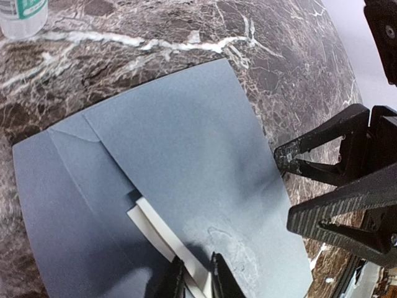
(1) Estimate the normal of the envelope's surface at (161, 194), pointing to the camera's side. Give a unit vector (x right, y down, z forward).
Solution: [0.56, -0.13, -0.82]
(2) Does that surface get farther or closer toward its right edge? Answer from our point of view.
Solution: farther
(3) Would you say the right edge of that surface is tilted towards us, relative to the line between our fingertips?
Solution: no
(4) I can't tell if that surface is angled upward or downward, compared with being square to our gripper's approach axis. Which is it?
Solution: upward
